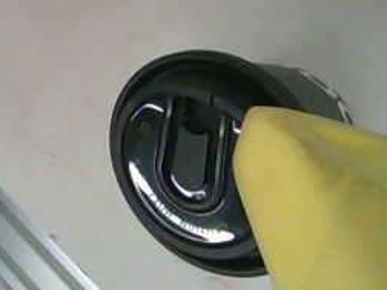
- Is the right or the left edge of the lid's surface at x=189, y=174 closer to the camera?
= Right.
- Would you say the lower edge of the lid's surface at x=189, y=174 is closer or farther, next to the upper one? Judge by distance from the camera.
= Farther.
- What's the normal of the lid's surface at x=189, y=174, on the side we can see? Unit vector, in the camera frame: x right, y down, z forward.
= x=-0.46, y=0.19, z=-0.87
